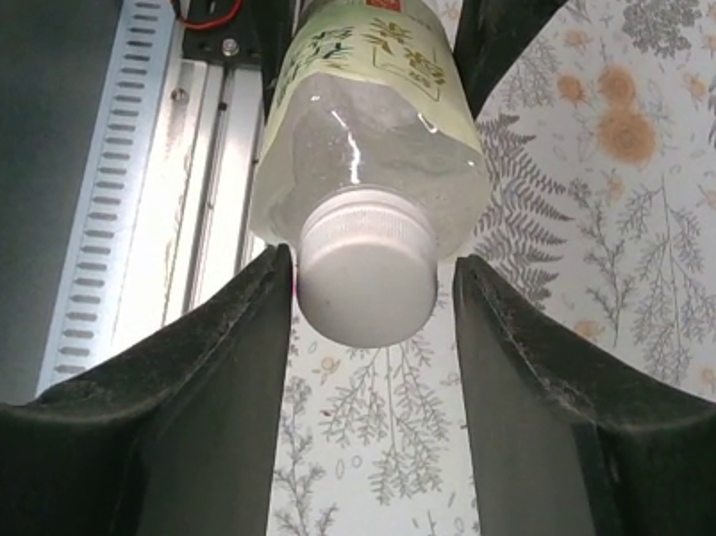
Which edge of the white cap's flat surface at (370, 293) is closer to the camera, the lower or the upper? Upper
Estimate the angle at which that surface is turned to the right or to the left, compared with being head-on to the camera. 0°
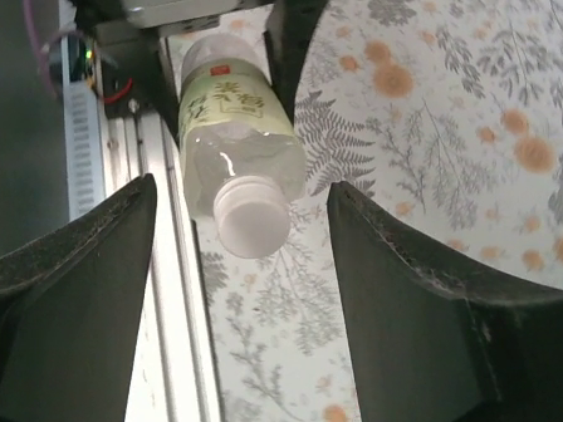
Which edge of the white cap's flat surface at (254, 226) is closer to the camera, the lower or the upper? Upper
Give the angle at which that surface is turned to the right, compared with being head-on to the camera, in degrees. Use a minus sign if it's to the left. 9
